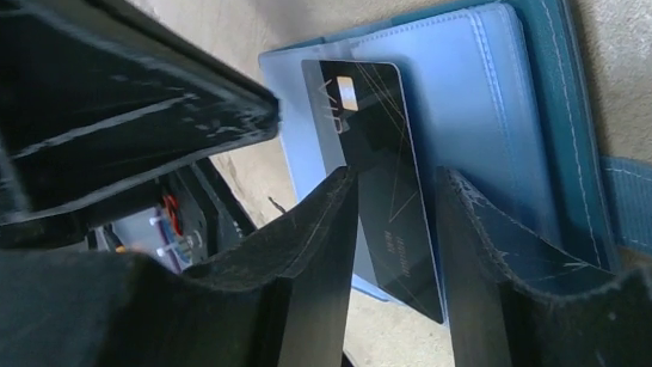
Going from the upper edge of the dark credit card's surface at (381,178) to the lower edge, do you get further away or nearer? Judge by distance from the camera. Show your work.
Normal (right, down, forward): (-0.82, 0.36, -0.45)
Result: Further away.

